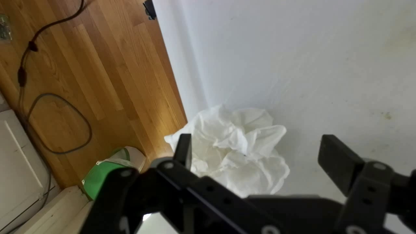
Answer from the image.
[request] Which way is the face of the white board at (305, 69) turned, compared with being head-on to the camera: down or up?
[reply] down
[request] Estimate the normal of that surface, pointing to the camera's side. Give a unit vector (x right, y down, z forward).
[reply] [-0.10, 0.32, -0.94]
